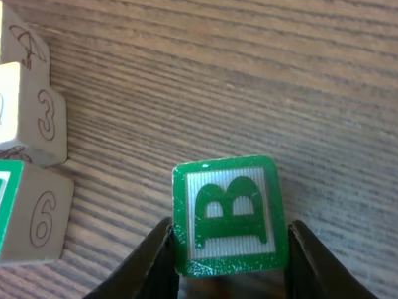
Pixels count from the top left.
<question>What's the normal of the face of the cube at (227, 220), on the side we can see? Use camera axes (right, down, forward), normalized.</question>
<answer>(-0.16, -0.28, -0.95)</answer>
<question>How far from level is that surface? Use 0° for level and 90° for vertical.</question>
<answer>2 degrees.</answer>
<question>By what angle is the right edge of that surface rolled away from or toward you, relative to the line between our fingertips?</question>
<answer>4 degrees toward.</answer>
